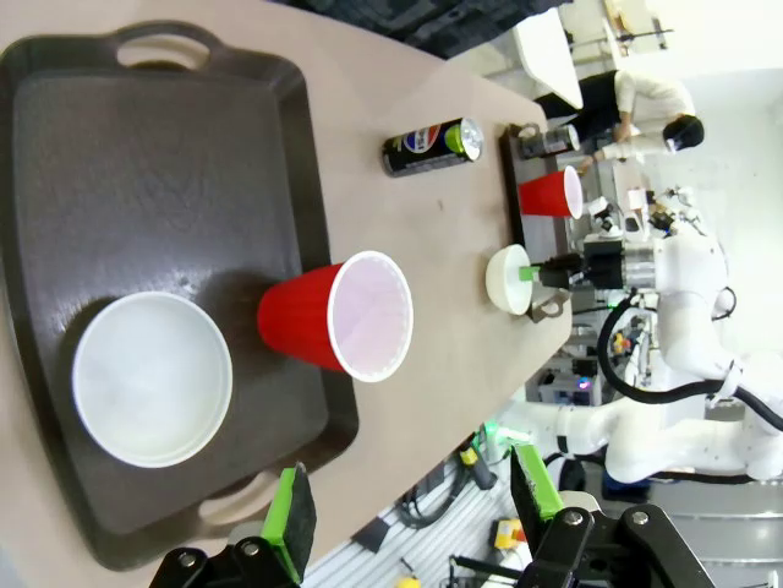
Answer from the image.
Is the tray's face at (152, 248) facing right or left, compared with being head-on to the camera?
right

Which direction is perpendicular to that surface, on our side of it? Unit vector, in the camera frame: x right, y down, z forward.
(0.78, -0.04, -0.62)

